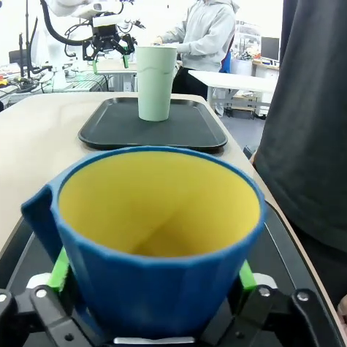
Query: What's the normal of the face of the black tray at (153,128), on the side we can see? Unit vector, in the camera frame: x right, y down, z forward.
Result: [0.07, -0.87, -0.48]
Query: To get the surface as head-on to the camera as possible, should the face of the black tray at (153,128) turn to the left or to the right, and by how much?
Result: Turn it left by 6°.
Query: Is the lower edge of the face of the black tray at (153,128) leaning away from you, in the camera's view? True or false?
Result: False.
